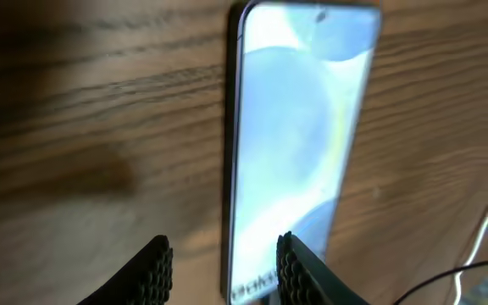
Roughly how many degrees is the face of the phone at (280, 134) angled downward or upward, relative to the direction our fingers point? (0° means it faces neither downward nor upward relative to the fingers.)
1 degree up
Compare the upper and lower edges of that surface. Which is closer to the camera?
Upper
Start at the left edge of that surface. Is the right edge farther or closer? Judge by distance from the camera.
Farther
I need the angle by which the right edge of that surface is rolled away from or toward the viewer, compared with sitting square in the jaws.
28 degrees away
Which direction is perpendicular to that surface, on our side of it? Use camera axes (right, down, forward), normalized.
x=0.53, y=0.39, z=-0.75
